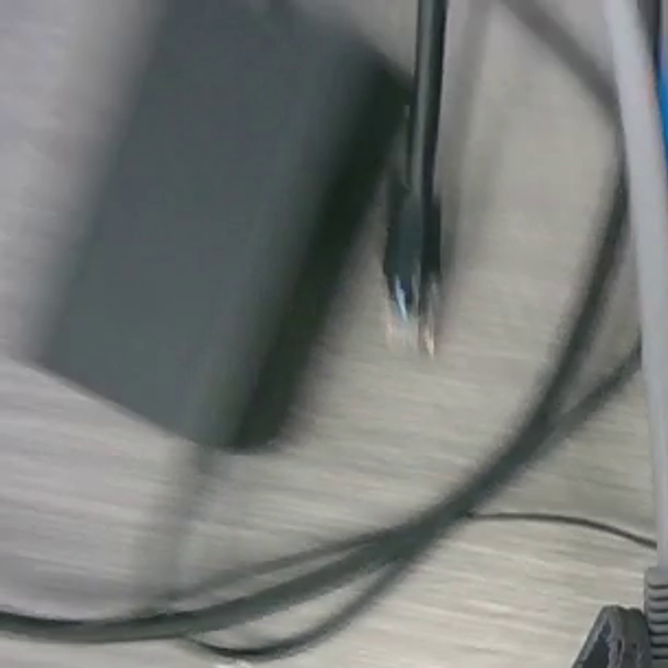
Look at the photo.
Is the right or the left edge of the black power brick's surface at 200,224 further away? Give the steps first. Normal (right, down, forward): [-0.46, -0.07, -0.89]
Result: Left
